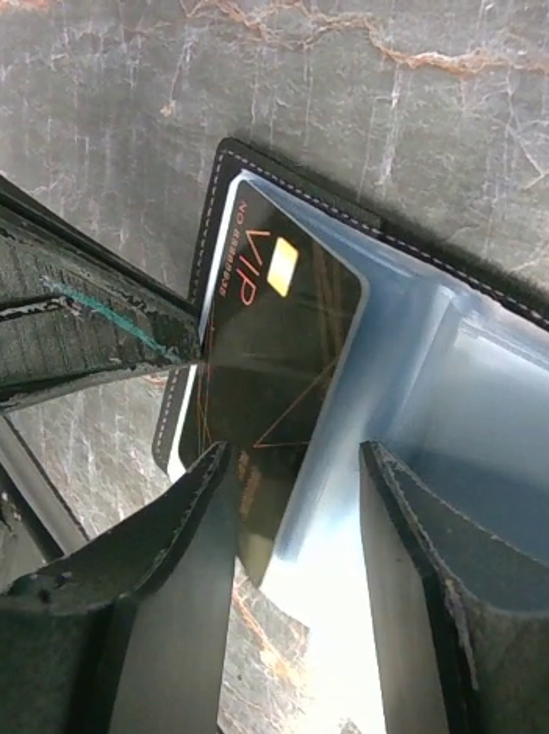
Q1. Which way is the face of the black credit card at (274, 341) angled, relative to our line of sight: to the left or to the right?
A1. to the left

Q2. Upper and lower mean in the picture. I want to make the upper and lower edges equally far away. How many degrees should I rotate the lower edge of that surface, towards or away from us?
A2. turn it 7 deg towards us

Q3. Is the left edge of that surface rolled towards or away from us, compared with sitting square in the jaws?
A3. away from us

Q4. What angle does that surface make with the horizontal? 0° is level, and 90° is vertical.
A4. 3 deg

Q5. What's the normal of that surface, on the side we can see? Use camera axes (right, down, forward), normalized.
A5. x=-0.74, y=0.11, z=-0.66

